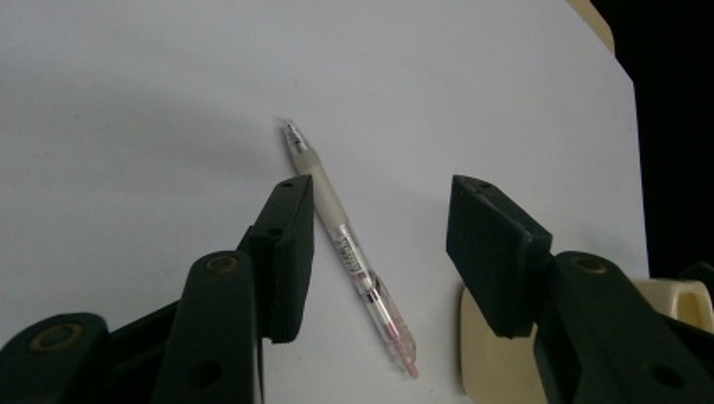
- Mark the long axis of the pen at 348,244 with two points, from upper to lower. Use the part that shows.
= 285,119 and 417,377
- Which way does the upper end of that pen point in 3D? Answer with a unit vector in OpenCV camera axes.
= [-0.43, -0.88, -0.20]
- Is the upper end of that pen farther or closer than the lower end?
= closer
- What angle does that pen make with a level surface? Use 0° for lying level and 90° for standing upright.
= 1 degree
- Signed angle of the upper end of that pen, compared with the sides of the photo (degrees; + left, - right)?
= 27
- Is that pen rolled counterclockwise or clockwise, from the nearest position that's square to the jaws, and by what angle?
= counterclockwise by 26 degrees
